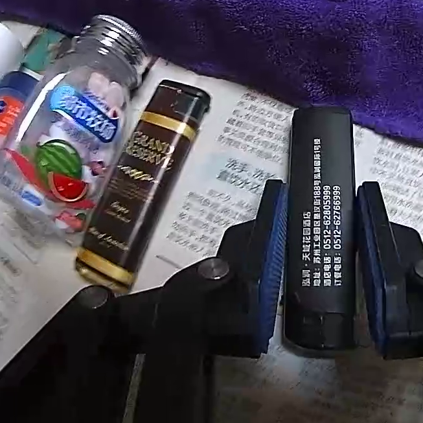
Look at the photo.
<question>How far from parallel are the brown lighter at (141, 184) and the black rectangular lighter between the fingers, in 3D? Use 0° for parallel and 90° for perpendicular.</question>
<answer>16 degrees</answer>
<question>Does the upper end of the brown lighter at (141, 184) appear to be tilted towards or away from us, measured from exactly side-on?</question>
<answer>away</answer>
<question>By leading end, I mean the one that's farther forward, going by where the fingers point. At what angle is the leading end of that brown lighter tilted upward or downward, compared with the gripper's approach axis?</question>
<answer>43 degrees up</answer>
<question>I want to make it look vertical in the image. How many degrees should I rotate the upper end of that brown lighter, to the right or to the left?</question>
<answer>turn it 24 degrees left</answer>
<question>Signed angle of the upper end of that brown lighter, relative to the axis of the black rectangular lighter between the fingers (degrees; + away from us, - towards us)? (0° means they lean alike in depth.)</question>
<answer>-8</answer>
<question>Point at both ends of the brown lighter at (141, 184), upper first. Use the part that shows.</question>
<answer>(190, 83) and (100, 286)</answer>
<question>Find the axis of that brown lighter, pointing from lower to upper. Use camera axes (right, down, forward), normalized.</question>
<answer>(0.36, -0.92, 0.17)</answer>
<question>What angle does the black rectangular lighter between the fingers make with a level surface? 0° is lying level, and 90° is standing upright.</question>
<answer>0 degrees</answer>
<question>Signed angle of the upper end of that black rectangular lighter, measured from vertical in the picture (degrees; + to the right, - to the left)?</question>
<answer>0</answer>
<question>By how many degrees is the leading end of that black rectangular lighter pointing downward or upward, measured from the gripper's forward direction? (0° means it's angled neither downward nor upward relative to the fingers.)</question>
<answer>42 degrees up</answer>
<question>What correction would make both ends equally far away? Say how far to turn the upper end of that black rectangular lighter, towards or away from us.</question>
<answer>turn it 14 degrees towards us</answer>
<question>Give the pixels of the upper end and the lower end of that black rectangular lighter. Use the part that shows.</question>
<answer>(321, 107) and (321, 350)</answer>
